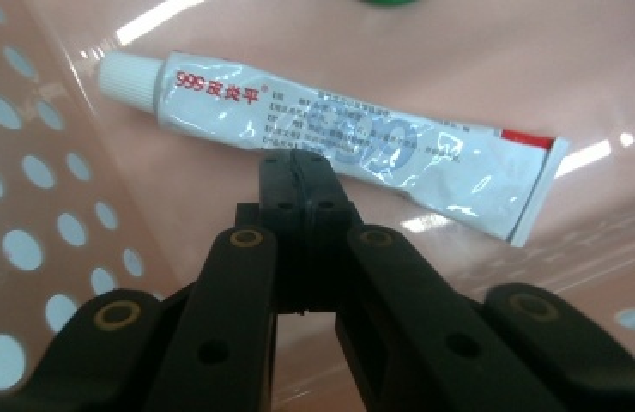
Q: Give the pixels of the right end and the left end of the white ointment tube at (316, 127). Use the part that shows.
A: (547, 196) and (98, 64)
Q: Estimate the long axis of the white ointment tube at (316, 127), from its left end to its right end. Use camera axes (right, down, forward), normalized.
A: [0.95, 0.27, 0.17]
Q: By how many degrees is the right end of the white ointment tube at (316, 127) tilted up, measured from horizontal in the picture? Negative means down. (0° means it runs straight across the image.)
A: -16
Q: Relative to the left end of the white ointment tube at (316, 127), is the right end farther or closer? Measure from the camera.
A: Farther
